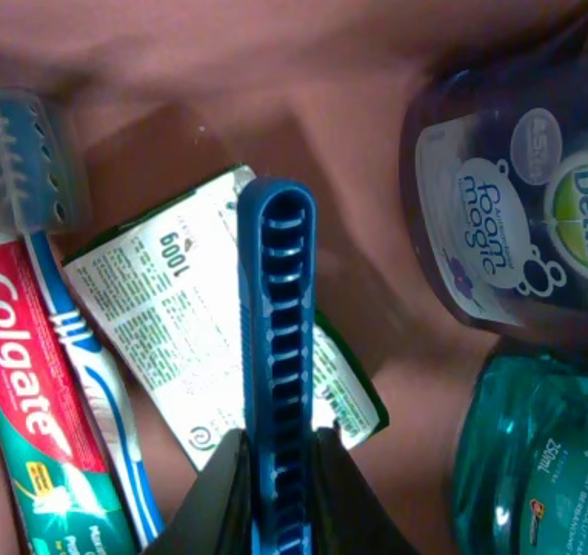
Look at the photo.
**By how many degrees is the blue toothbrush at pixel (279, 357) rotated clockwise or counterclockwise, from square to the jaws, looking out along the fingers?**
0 degrees.

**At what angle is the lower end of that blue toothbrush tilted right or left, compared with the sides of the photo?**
0 degrees.

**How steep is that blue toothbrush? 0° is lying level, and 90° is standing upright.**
7 degrees.

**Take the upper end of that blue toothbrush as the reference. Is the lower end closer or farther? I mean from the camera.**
Farther.

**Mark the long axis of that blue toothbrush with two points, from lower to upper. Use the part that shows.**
(278, 554) and (280, 179)

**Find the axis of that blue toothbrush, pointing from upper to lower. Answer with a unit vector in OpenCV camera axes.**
(-0.01, 0.98, 0.21)

